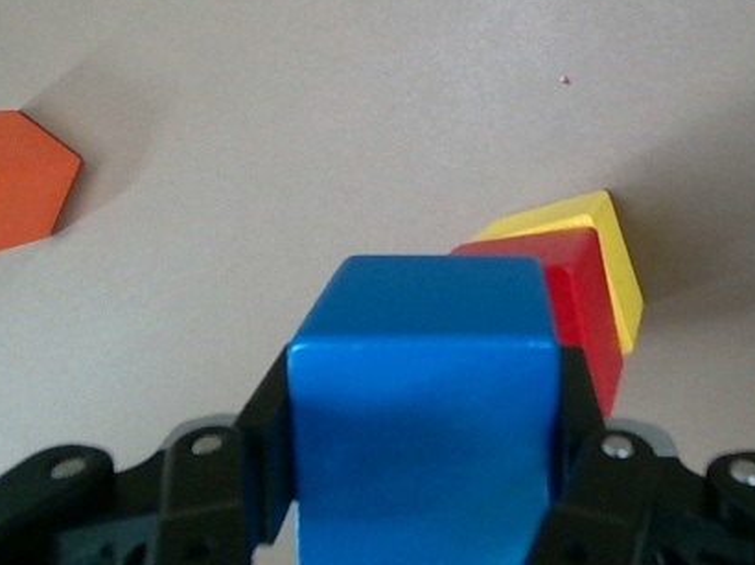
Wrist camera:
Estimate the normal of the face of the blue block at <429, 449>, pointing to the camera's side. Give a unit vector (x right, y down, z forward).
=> [-0.15, 0.29, -0.94]
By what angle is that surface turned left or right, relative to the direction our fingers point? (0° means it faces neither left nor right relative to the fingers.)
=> Left by 1 degree
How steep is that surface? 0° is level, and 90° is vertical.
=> 16 degrees
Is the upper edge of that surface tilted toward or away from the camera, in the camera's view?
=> Toward the camera
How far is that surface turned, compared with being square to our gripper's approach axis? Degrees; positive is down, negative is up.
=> -2
